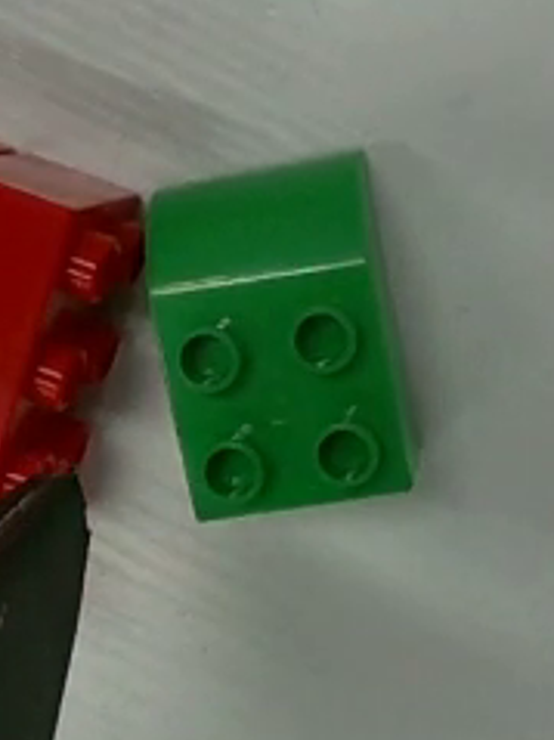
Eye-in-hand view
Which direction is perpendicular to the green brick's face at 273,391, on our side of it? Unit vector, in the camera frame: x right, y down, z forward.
[-0.15, 0.24, -0.96]
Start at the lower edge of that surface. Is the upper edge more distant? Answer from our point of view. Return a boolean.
false
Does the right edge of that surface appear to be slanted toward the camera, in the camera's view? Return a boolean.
true
